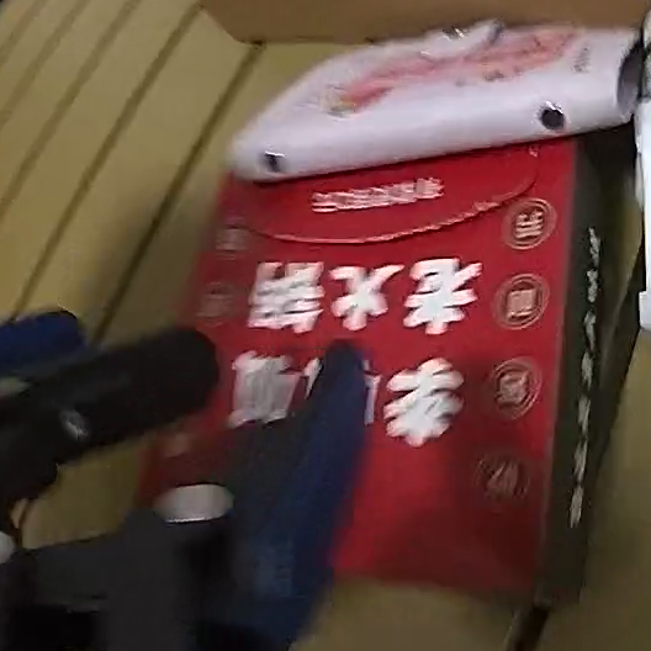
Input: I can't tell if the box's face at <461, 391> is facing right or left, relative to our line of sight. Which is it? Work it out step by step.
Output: Normal (right, down, forward): [-0.53, -0.38, -0.76]
Result: Left
